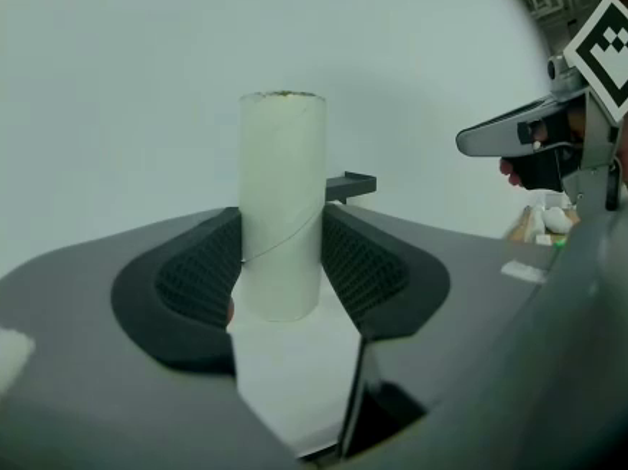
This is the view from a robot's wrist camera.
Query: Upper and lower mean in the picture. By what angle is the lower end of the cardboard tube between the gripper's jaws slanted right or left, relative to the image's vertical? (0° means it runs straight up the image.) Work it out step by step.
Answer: Ends: lower (275, 321); upper (286, 91)
Result: 3° left.
